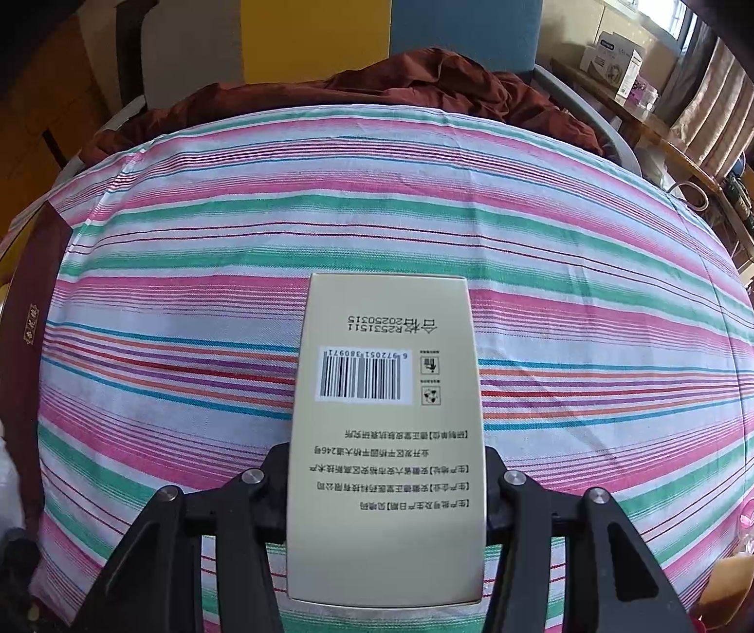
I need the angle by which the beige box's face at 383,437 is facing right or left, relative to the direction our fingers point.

2 deg right.

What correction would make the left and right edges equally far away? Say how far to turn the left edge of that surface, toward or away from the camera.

Turn it 2 deg away from the camera.

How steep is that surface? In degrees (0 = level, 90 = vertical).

4 deg.

